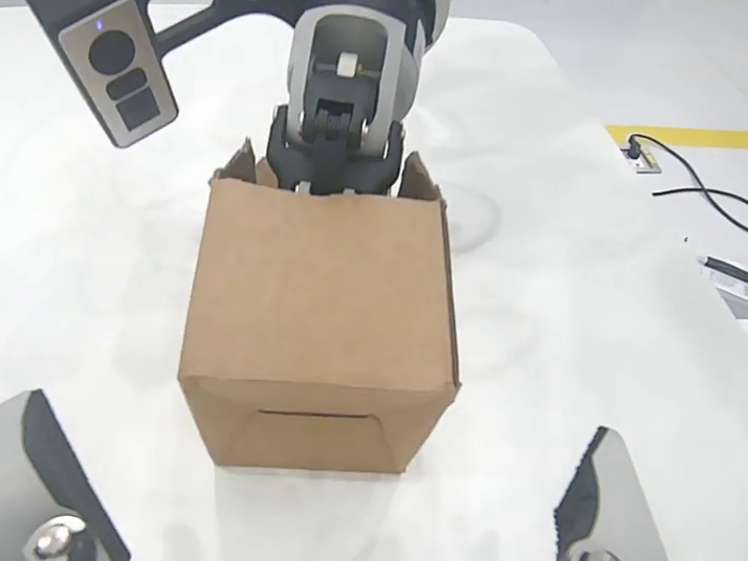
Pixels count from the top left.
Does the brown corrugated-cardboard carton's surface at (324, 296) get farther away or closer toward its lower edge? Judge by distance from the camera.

closer

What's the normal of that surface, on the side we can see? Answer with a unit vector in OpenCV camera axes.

x=0.14, y=-0.58, z=-0.81

